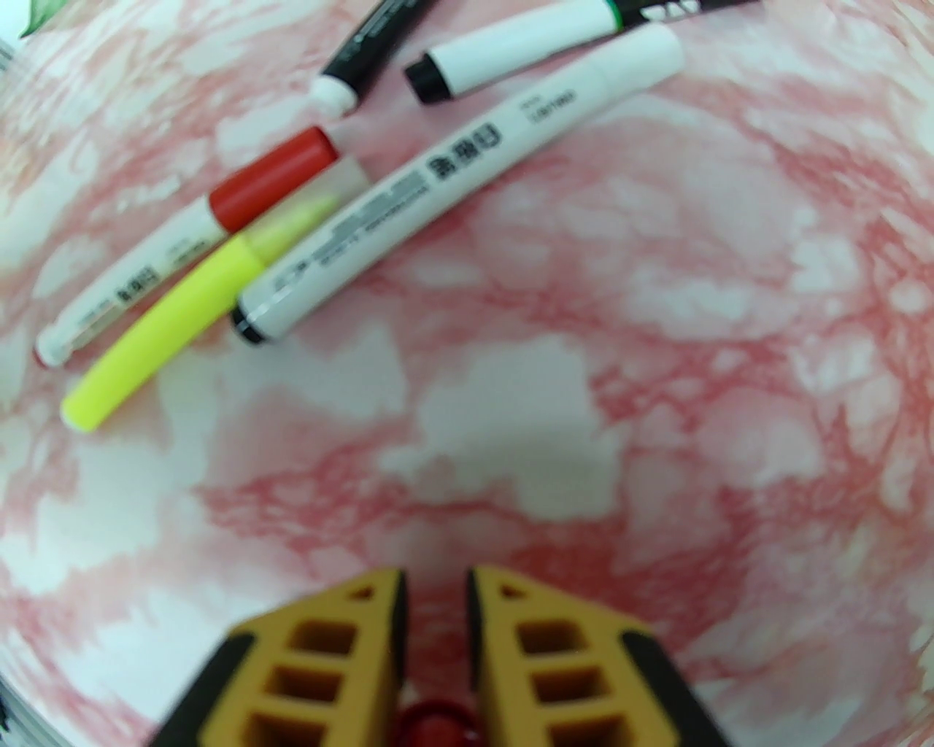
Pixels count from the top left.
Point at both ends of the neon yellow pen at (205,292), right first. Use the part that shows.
(362,170) and (69,428)
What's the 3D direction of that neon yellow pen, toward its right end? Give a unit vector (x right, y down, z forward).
[0.84, -0.54, -0.08]
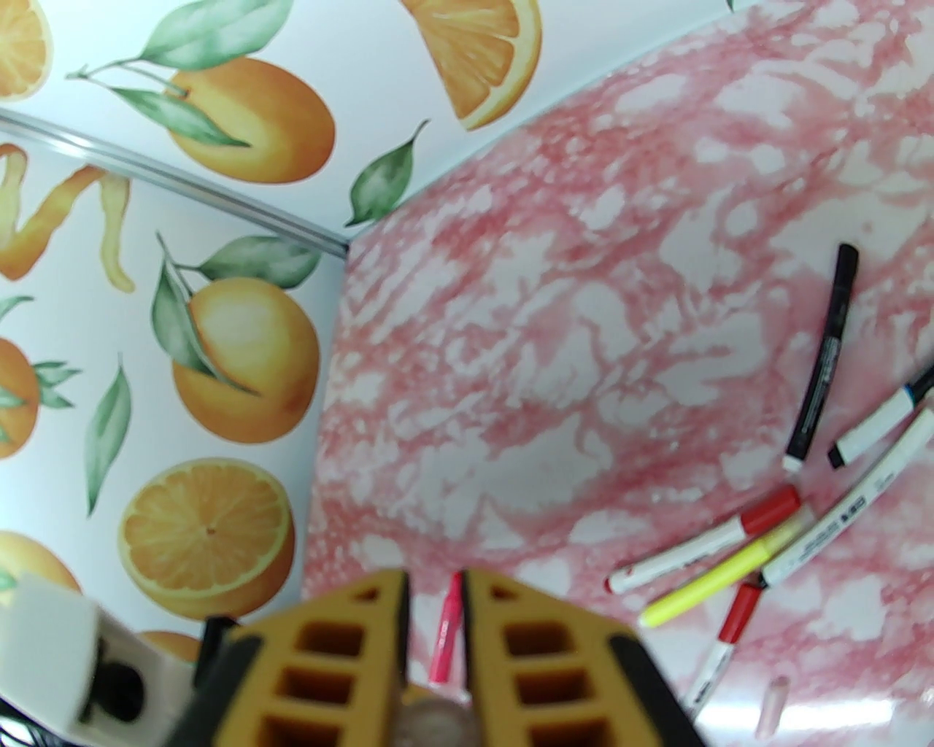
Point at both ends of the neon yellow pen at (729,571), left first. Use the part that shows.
(639,622) and (812,512)
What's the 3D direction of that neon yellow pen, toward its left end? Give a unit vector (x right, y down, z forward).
[-0.62, 0.63, 0.46]
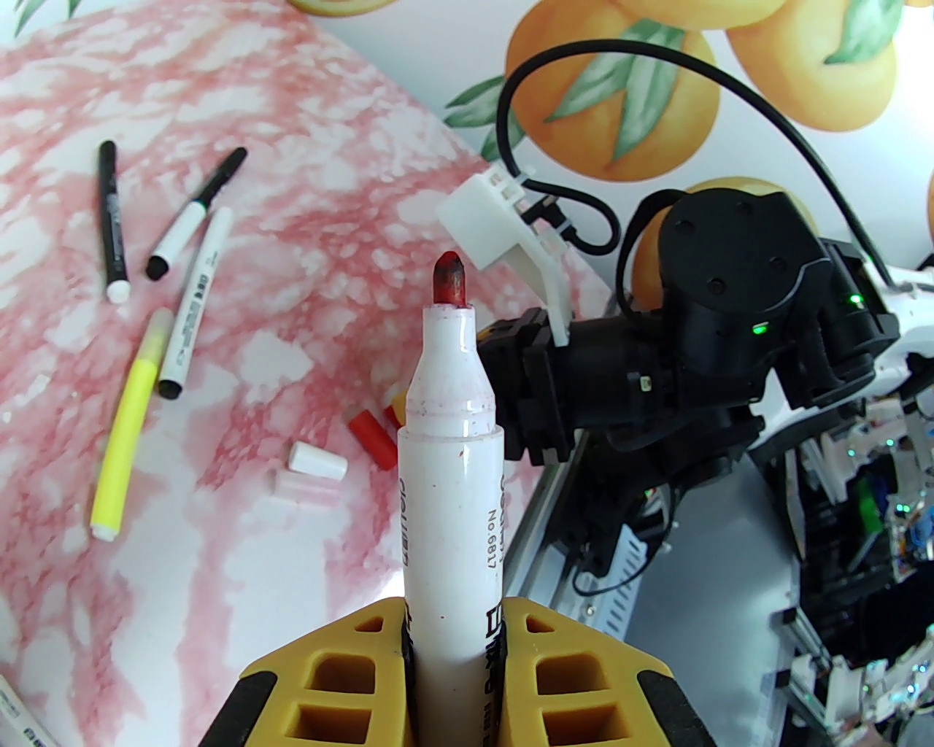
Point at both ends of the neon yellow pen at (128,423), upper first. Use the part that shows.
(166,308) and (103,540)
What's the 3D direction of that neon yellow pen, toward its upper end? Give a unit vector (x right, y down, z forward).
[-0.04, -0.84, 0.54]
